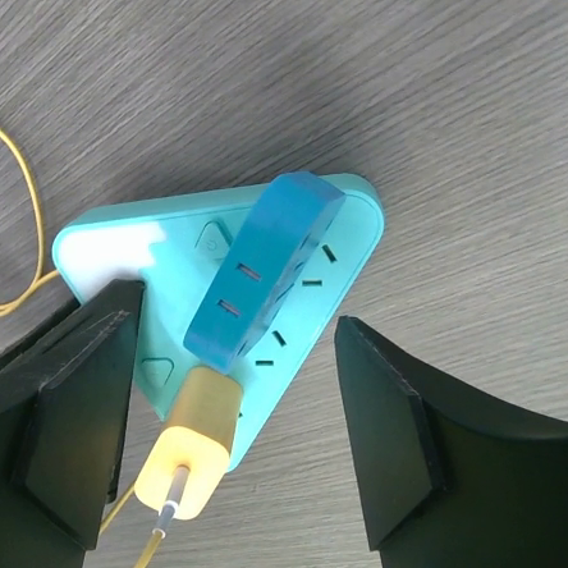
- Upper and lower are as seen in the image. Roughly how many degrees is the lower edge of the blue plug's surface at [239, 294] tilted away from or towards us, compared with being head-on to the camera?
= away from us by 21 degrees
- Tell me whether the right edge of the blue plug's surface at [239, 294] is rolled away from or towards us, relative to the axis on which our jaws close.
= towards us
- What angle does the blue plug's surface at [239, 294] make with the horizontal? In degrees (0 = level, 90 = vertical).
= 10 degrees
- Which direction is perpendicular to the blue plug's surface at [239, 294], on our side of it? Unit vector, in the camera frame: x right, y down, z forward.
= [-0.14, 0.32, -0.94]
